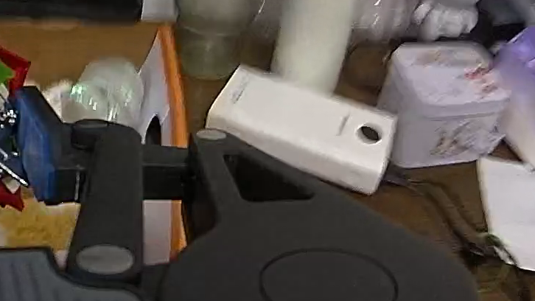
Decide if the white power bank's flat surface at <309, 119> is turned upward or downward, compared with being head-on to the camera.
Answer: upward
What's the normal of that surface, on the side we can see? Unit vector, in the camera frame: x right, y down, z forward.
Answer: [0.18, -0.67, -0.72]
